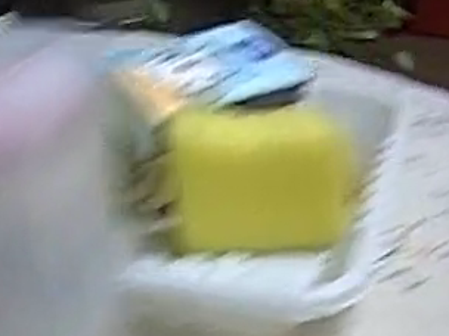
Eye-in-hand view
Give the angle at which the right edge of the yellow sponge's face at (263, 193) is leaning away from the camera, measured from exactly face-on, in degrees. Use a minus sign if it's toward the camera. 4
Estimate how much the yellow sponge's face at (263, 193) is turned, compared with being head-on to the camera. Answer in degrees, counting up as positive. -24
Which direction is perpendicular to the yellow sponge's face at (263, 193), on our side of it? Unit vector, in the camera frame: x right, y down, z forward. [0.03, 0.38, -0.92]
